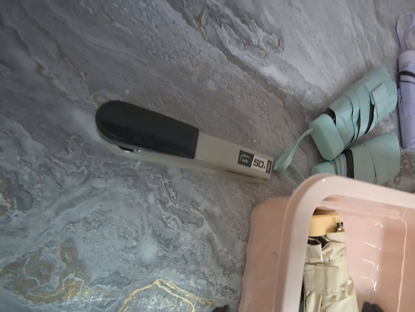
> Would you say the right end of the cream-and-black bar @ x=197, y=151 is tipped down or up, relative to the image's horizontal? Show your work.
Ends: right x=271, y=172; left x=94, y=122
Result: down
